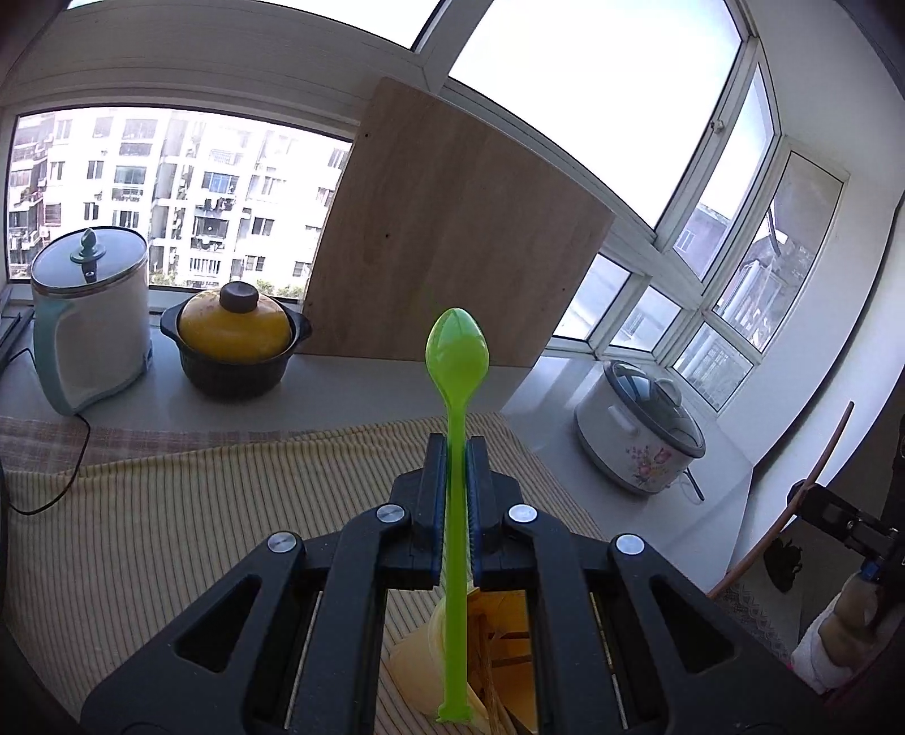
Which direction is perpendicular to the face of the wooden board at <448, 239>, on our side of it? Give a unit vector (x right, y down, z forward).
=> [0.48, 0.60, -0.64]
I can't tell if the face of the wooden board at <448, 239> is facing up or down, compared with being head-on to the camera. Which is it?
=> down
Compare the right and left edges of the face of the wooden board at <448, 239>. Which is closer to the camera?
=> left
